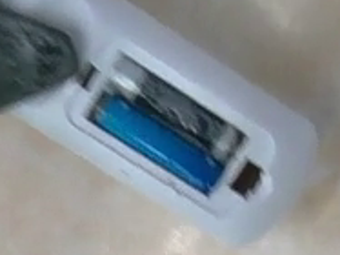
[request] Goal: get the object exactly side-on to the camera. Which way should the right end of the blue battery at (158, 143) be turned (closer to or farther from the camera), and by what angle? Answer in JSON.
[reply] {"turn": "closer", "degrees": 2}
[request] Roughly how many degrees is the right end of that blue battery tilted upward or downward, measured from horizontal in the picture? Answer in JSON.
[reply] {"direction": "down", "degrees": 33}
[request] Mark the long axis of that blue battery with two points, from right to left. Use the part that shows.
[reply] (218, 182) and (98, 103)
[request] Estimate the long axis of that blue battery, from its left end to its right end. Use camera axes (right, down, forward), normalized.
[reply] x=0.84, y=0.54, z=0.03
